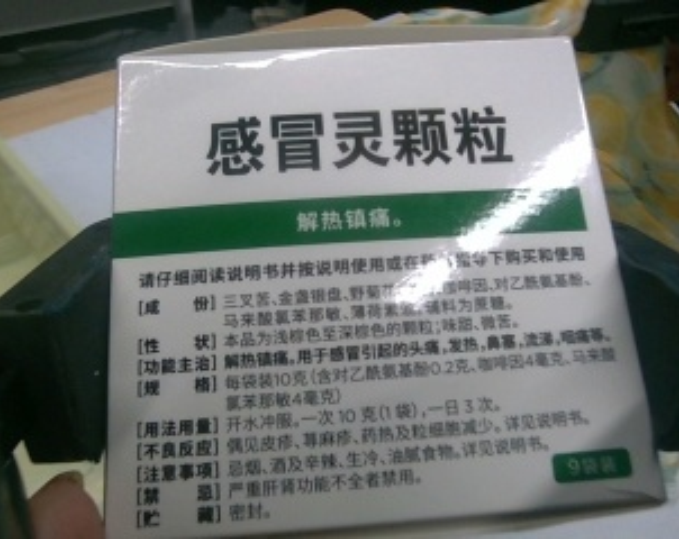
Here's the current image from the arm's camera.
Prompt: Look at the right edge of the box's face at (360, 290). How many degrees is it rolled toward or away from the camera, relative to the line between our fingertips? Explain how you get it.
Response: Normal (right, down, forward): (0.05, -0.25, -0.97)
Line between the fingertips: (1.00, 0.00, 0.02)
Result: away from the camera by 2 degrees

